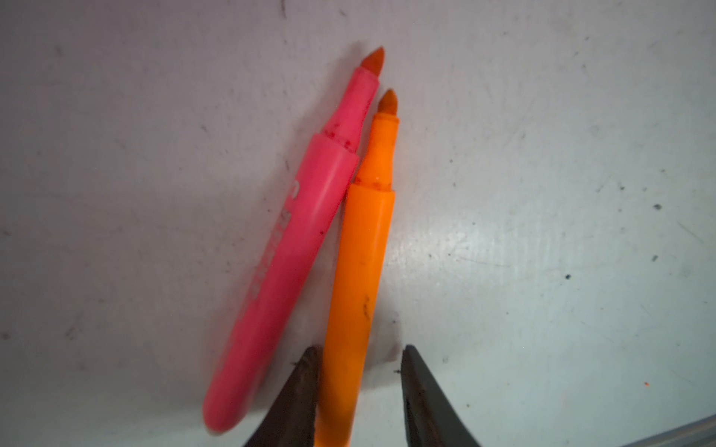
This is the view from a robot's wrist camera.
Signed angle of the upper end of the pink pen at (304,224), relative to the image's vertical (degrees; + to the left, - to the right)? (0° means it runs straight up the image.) -23
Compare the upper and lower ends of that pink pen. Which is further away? The lower end.
